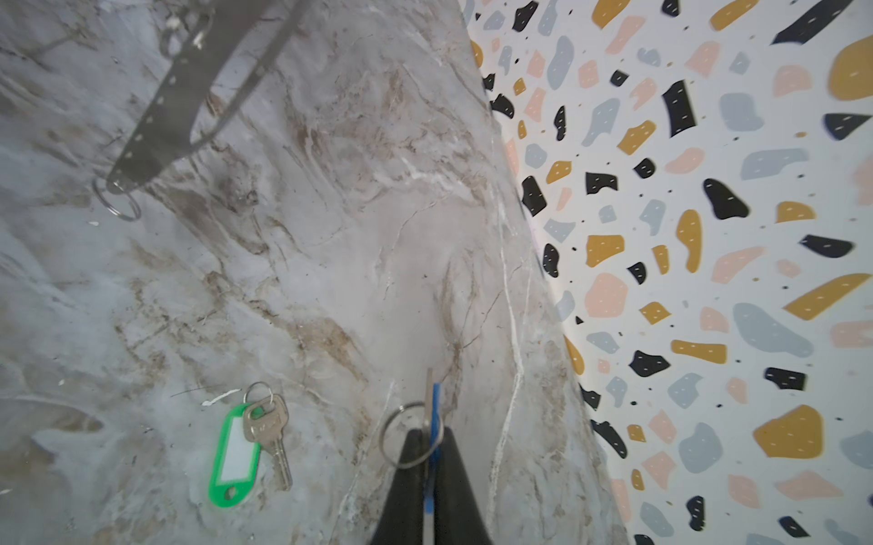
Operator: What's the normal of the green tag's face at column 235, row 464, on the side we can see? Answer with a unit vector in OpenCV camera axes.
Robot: (0.65, -0.27, -0.71)
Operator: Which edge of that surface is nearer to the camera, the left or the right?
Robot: The left edge
